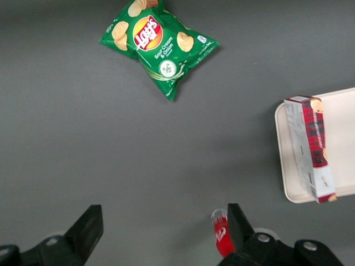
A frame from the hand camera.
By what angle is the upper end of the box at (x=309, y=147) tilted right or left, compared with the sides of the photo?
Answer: 11 degrees left.
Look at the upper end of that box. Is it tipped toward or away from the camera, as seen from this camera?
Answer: Toward the camera.
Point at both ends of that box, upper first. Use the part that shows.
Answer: (x=300, y=95) and (x=320, y=203)
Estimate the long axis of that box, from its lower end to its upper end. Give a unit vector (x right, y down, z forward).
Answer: x=-0.28, y=-0.95, z=-0.15
